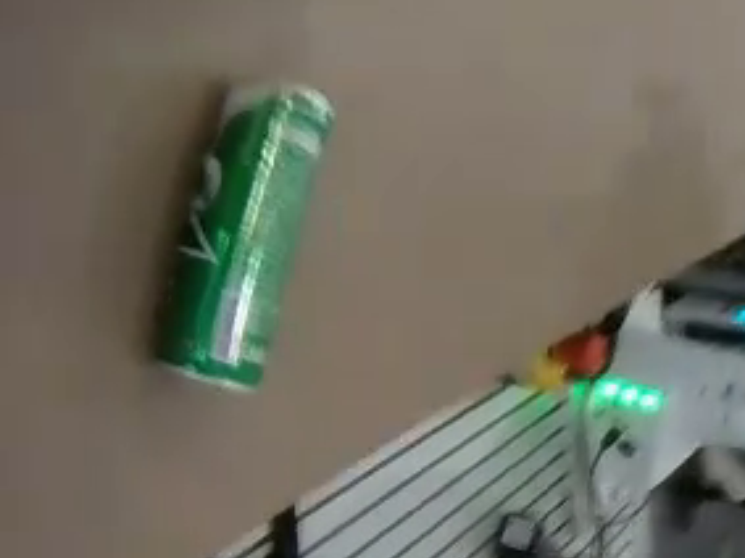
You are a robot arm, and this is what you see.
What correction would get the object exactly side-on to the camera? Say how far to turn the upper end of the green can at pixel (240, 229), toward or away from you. turn it toward me by 7°
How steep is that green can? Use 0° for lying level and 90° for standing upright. 3°
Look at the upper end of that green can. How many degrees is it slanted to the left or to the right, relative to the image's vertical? to the right by 14°
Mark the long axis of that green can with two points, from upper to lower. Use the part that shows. (284, 81) and (207, 381)
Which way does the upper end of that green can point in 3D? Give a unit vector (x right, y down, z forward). (0.23, -0.97, 0.11)
